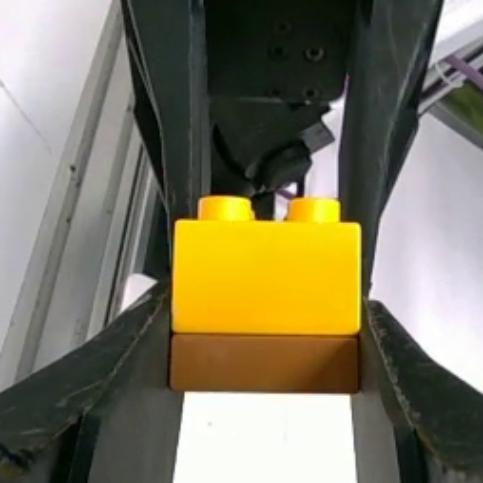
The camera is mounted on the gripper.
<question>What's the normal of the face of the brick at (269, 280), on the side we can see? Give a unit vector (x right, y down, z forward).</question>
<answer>[-0.04, -0.21, -0.98]</answer>
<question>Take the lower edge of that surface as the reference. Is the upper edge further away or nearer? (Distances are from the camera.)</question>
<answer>Further away.</answer>
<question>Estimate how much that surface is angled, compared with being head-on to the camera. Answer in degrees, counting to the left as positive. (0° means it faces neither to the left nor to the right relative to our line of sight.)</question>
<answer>0</answer>
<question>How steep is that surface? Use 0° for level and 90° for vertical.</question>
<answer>43°.</answer>
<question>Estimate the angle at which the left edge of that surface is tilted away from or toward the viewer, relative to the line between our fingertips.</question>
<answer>2° toward the viewer.</answer>
